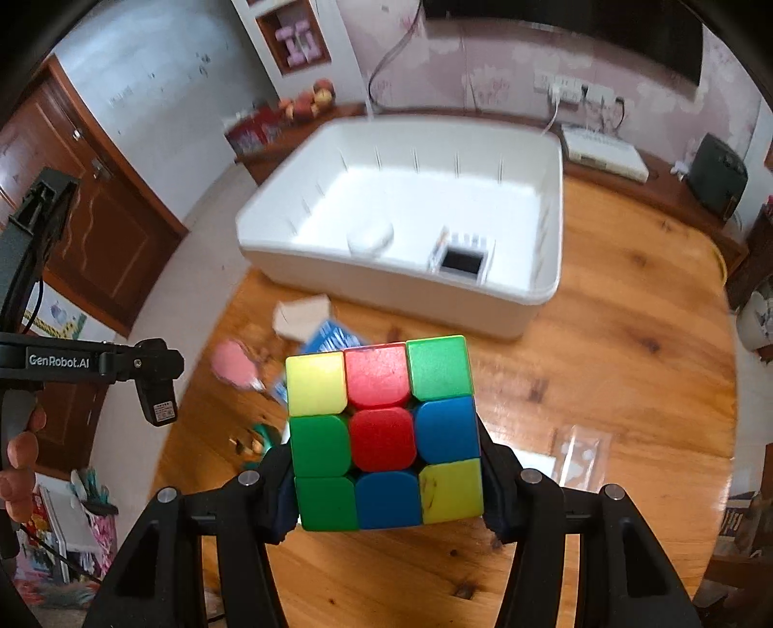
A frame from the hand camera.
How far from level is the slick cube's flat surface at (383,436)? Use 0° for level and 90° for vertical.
14°
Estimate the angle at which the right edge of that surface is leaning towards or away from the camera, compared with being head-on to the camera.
3° towards
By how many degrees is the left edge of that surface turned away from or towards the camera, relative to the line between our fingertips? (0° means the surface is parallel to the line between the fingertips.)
2° away
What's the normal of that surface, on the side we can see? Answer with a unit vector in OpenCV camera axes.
x=-0.05, y=-0.32, z=-0.95
